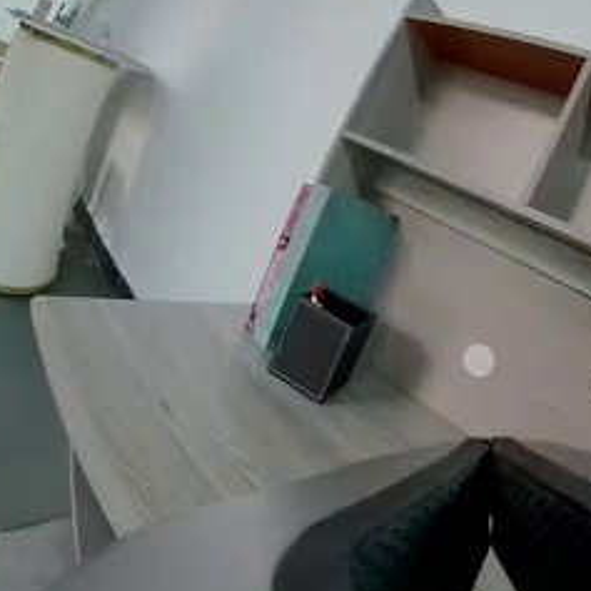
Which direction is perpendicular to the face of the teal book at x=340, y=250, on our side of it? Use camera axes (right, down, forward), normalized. [0.56, 0.46, -0.69]
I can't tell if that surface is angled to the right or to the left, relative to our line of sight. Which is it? to the right
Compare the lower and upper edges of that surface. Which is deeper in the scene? the lower edge
